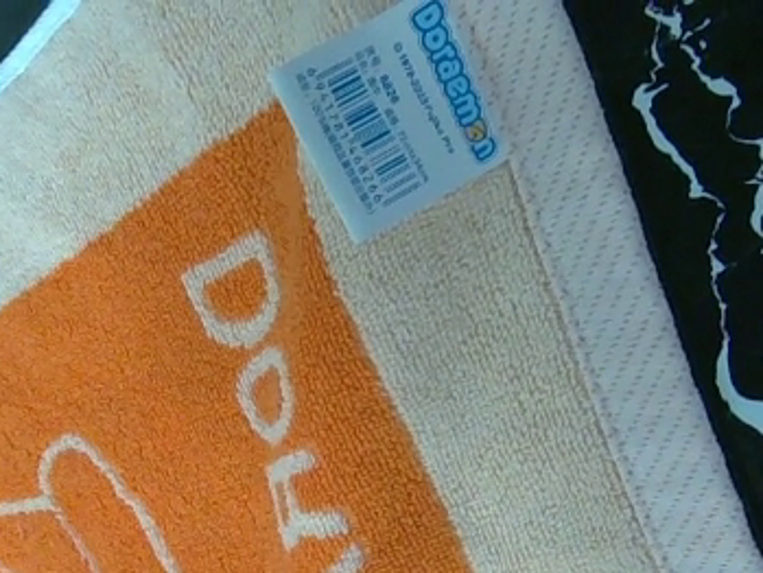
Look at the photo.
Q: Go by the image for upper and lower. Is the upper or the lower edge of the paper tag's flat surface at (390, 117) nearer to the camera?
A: The lower edge
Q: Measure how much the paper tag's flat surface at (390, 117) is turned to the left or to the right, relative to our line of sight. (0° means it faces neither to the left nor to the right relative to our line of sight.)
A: 31 degrees to the right
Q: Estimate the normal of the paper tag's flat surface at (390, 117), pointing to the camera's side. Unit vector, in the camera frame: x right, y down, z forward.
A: [0.48, -0.21, -0.85]
